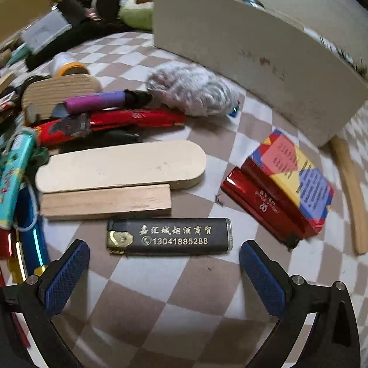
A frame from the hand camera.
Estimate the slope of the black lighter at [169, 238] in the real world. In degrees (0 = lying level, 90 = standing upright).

1°

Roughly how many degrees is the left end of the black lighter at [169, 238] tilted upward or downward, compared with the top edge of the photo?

0°

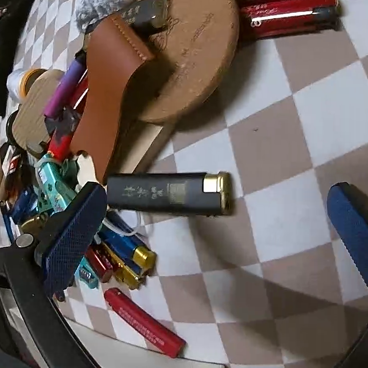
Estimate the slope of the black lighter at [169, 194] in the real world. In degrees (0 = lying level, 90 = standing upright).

8°

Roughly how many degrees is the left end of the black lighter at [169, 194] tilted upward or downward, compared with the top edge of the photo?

2° upward

